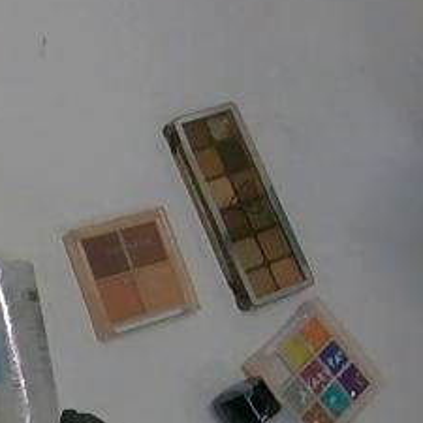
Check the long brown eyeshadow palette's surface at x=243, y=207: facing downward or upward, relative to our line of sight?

upward

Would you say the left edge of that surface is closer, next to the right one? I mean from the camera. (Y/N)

Y

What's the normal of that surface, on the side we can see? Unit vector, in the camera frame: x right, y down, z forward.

(0.55, -0.31, -0.78)

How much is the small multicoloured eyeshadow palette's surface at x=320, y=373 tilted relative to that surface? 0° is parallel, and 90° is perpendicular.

3 degrees

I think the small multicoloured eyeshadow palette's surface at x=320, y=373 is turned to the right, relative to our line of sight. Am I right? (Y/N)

Y

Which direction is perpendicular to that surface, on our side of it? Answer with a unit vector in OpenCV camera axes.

(0.58, -0.33, -0.75)

